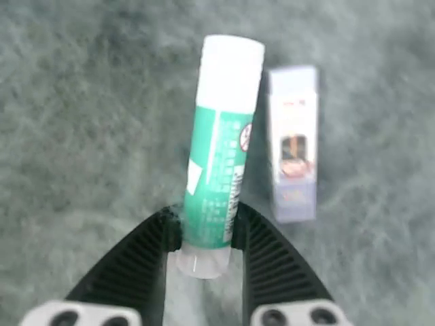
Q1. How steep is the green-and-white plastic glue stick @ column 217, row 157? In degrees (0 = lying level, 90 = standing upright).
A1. 1°

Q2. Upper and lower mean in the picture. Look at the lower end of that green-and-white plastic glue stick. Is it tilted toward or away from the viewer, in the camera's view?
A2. away

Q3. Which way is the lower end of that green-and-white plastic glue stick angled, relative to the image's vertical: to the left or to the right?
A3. left

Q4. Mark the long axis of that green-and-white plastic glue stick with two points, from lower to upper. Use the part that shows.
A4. column 198, row 278 and column 236, row 36

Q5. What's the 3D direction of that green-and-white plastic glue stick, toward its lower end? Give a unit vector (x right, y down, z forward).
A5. [-0.15, 0.95, 0.28]

